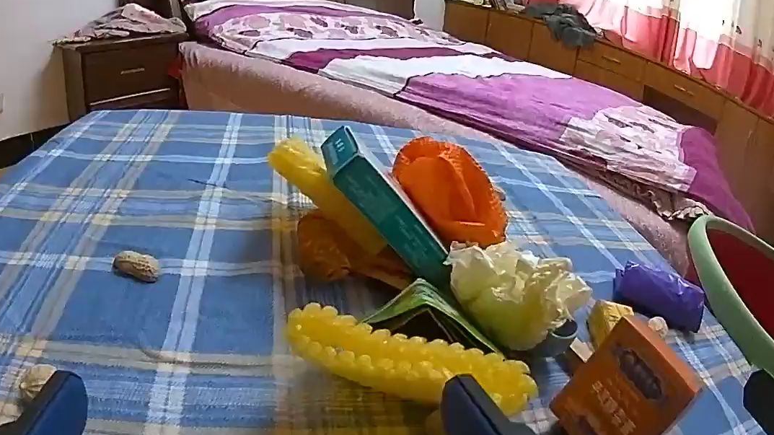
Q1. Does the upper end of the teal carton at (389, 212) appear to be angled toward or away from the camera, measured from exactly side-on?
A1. Toward the camera.

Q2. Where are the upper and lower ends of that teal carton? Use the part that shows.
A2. (324, 139) and (451, 286)

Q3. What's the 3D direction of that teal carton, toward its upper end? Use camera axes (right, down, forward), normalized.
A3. [-0.61, -0.70, -0.38]

